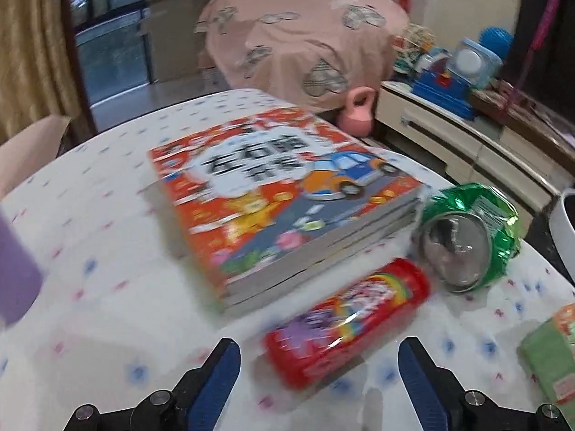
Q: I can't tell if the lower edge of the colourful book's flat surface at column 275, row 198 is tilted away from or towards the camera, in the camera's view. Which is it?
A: towards the camera
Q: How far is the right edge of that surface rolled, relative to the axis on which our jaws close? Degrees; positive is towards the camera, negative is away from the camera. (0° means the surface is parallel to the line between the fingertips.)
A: -4
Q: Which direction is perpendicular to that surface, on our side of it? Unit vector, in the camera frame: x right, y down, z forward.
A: [0.02, -0.74, -0.67]
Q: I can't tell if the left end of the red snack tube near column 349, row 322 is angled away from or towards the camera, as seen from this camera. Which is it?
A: towards the camera
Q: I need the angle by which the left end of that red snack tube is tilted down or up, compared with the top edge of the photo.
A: 34 degrees down
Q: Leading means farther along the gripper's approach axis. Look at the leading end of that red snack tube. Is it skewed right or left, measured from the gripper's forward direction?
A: right
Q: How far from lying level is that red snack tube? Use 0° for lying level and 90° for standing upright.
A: 1 degree
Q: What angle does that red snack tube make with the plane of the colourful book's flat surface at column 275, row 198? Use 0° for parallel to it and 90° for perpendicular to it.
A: 3 degrees
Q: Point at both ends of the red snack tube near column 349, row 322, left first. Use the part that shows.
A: column 274, row 370 and column 422, row 270
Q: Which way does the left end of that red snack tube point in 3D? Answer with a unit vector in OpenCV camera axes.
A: [-0.85, 0.38, -0.37]
